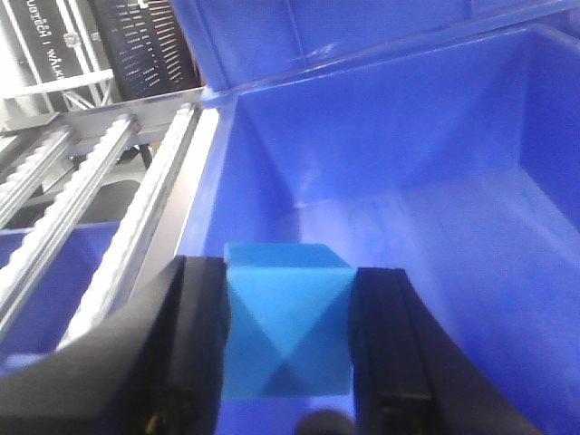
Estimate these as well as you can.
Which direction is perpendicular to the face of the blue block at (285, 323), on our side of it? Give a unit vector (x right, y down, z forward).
[0.05, 0.28, -0.96]
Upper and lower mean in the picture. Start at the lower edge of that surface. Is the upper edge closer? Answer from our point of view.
yes
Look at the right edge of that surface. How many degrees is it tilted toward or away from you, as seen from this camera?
3 degrees away
